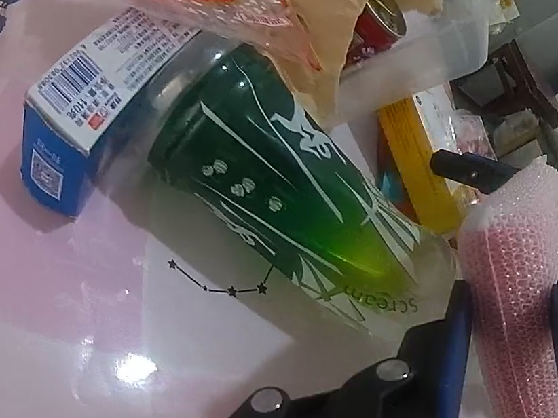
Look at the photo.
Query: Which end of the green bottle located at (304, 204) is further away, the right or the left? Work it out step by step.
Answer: Ends: left (187, 76); right (435, 321)
Axis, right to left (right, down, forward): (-0.72, -0.66, -0.23)
Result: The right end
